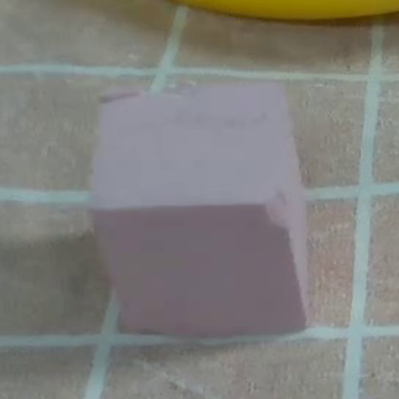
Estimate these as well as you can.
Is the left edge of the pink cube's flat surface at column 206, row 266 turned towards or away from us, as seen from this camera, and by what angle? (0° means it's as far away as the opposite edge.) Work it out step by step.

Normal (right, down, forward): [-0.09, 0.67, -0.74]
Result: away from us by 7°

